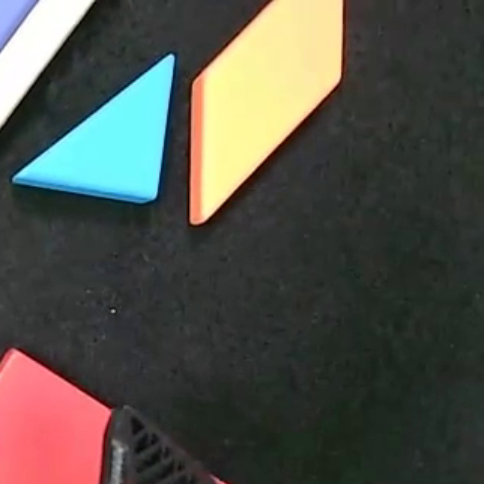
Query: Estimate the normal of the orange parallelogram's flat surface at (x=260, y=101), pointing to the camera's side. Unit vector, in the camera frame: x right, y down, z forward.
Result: [0.45, -0.03, -0.89]
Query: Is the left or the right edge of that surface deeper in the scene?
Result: Right
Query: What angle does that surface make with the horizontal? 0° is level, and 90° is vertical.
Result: 2 deg
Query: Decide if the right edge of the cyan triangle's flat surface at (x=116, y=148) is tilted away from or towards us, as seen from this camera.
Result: Away
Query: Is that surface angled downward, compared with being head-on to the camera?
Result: No
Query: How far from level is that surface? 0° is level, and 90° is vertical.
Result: 1 deg
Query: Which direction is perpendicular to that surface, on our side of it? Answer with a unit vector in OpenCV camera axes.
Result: [0.43, -0.08, -0.90]
